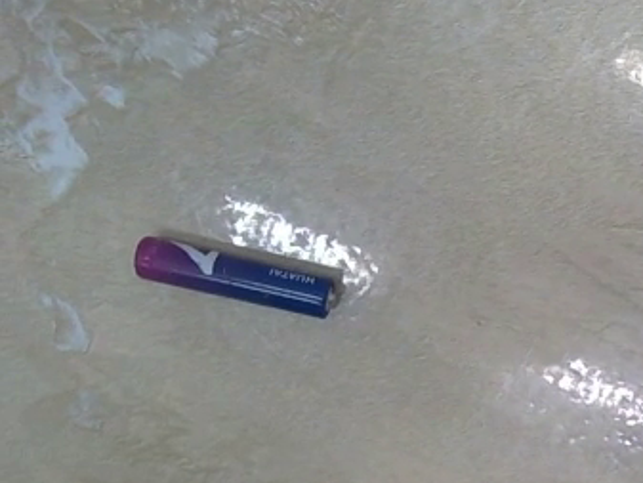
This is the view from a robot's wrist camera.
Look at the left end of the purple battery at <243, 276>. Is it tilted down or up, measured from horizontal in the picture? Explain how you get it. Ends: left <134, 257>; right <340, 293>
Result: Up
